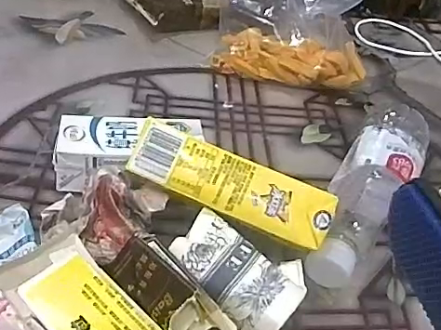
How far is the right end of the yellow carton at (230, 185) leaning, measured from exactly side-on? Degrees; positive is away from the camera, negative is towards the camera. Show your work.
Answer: Ends: right (329, 229); left (132, 139)
Axis, left to right (right, down, forward): x=0.91, y=0.42, z=0.02
Result: 3
